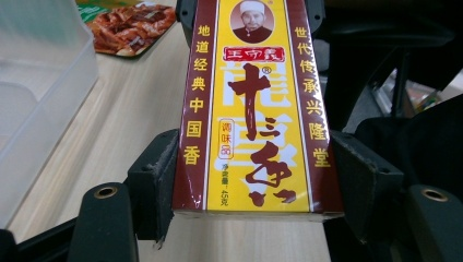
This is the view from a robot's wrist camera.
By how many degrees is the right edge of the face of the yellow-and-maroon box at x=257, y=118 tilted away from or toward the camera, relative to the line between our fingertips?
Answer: 1 degree toward the camera
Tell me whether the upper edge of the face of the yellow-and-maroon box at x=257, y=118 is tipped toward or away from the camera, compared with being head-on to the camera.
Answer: Away from the camera
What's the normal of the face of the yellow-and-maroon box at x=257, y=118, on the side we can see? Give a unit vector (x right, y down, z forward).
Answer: (-0.01, -0.47, -0.88)
